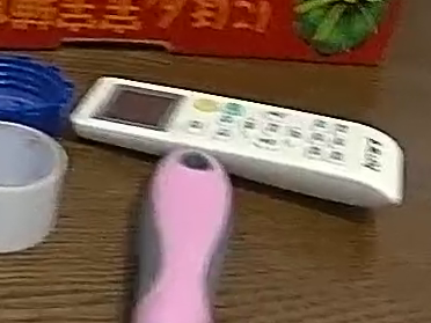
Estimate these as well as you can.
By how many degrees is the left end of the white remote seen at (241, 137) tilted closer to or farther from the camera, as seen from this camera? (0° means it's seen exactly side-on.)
Farther by 10 degrees.

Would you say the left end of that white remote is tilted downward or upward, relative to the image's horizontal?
Up.

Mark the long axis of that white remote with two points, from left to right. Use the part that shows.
(75, 96) and (405, 182)

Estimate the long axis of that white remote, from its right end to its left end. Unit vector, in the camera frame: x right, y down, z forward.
[-0.95, -0.24, 0.19]

